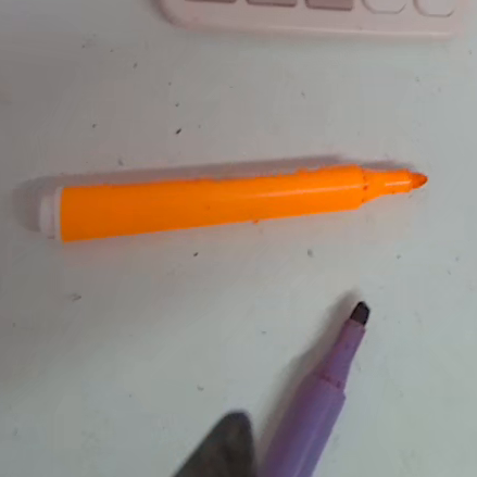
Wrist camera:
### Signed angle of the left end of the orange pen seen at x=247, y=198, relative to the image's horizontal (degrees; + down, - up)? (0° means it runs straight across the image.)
6

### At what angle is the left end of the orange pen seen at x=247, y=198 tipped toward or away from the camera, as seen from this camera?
9 degrees toward

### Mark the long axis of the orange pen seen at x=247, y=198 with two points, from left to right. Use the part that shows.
x=39, y=221 and x=425, y=178

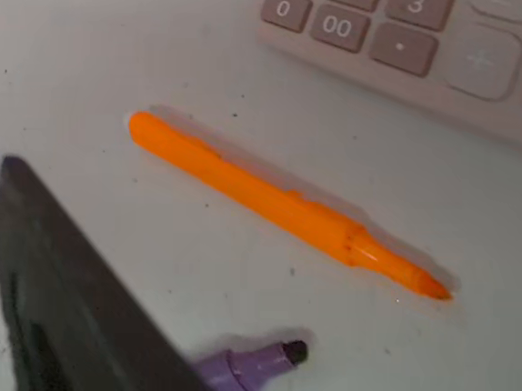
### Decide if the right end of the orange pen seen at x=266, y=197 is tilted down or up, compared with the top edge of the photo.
down

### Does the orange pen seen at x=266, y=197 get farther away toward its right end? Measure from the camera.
no

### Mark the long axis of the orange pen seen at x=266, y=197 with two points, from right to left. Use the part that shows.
x=450, y=298 and x=128, y=123

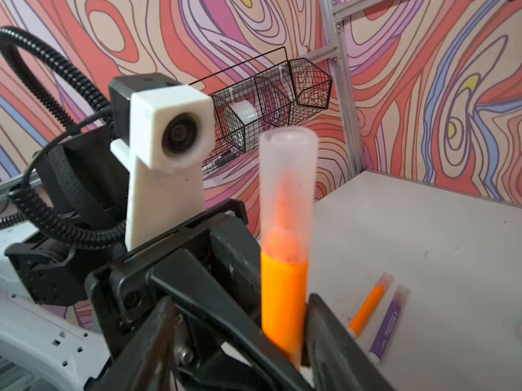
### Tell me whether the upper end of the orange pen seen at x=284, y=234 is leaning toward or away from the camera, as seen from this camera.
toward

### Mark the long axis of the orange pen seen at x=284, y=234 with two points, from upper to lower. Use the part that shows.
x=285, y=127 and x=283, y=365

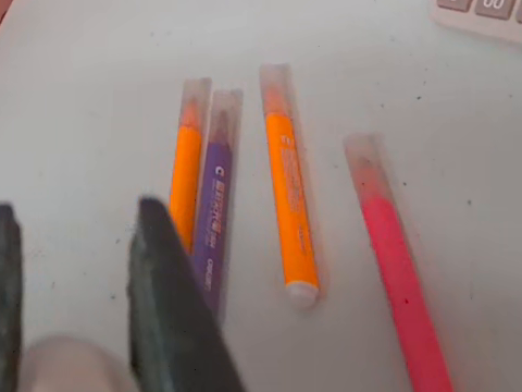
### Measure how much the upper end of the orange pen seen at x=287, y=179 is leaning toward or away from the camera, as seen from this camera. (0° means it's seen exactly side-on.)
39 degrees away

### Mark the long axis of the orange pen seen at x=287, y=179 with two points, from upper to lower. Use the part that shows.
x=272, y=65 and x=304, y=307

